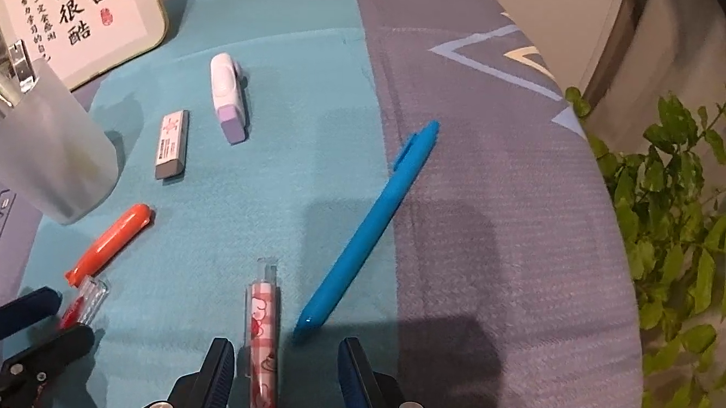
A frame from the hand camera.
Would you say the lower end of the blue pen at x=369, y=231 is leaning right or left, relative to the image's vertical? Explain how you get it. Ends: lower x=298, y=340; upper x=434, y=120
Result: left
